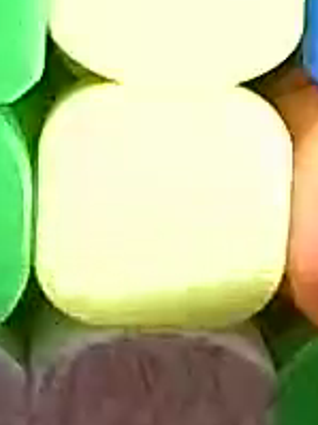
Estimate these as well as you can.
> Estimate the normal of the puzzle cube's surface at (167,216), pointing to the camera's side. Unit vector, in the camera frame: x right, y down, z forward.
x=0.08, y=0.28, z=-0.96
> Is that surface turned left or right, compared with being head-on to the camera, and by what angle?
5 degrees right.
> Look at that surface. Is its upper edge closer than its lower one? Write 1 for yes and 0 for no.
1
